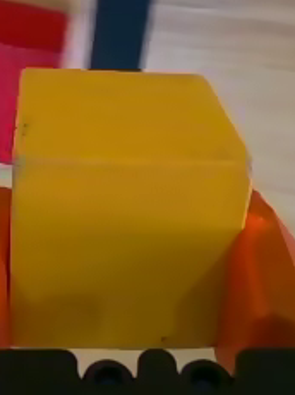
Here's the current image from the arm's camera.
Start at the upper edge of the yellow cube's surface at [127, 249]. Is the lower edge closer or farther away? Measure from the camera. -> Farther away
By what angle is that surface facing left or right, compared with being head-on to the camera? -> Right by 8 degrees
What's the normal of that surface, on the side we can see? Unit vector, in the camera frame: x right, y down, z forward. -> (0.14, 0.46, -0.87)
